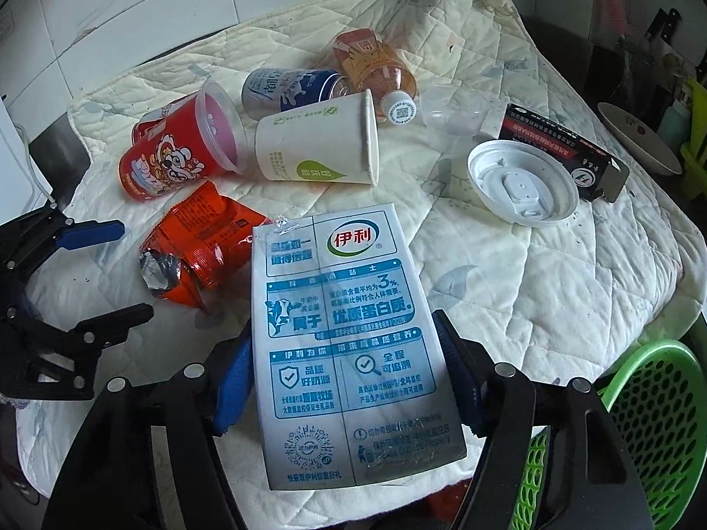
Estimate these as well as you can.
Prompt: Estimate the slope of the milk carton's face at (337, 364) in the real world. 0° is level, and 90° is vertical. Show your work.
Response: Normal (right, down, forward): x=-0.07, y=-0.50, z=-0.86
Up: x=-0.07, y=-0.54, z=-0.84
Result: 2°.

